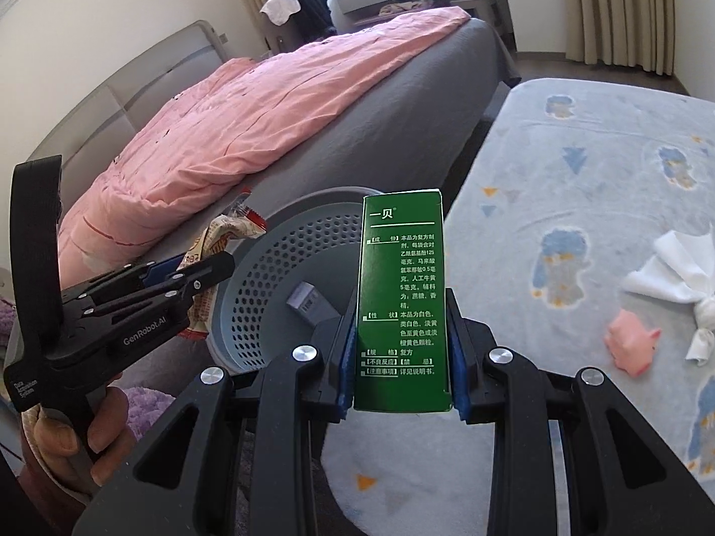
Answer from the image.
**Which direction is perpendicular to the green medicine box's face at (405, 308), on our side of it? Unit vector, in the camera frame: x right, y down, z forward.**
x=-0.26, y=-0.32, z=-0.91

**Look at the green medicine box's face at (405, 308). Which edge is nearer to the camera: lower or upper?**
Lower

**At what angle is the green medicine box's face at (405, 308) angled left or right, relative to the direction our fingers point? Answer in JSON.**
{"direction": "left", "degrees": 10}

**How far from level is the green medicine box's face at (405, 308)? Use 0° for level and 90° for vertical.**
20°

